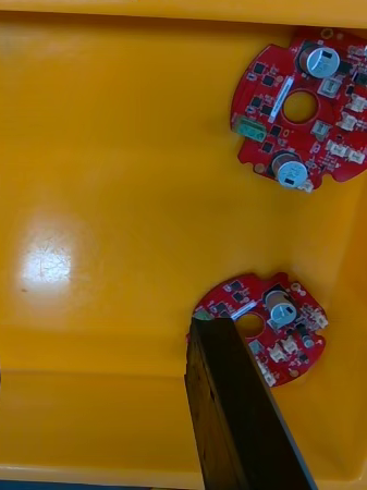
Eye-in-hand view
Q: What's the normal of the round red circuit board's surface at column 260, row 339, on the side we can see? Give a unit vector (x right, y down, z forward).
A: (0.06, 0.46, -0.88)
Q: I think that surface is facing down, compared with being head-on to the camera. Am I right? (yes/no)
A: yes
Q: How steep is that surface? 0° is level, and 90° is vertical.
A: 9 degrees
